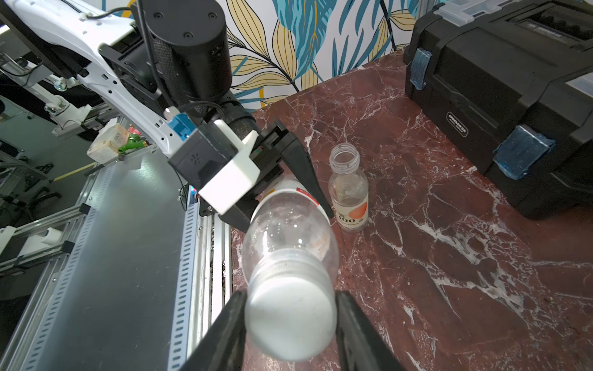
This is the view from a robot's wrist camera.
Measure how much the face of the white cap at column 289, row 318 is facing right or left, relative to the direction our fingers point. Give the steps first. Normal (right, down, forward): x=0.01, y=0.15, z=-0.99
Fingers: x=-0.01, y=-0.46, z=0.89
Result: 0°.
